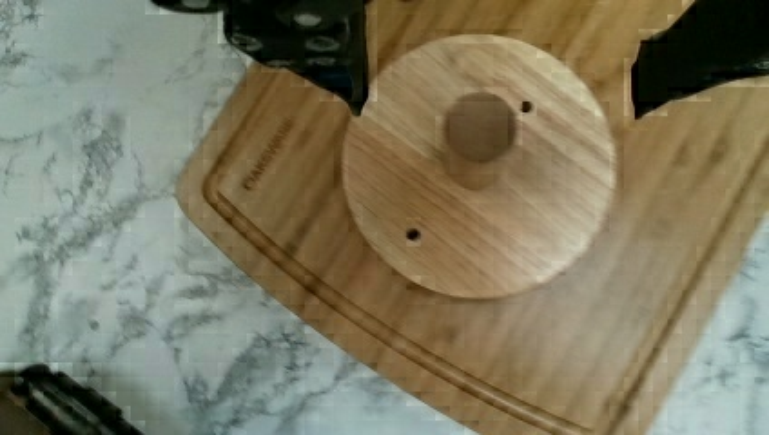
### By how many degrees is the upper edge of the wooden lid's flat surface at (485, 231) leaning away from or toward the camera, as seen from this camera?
6 degrees away from the camera

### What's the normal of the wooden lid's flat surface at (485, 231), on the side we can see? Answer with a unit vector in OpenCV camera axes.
[-0.12, -0.13, -0.98]

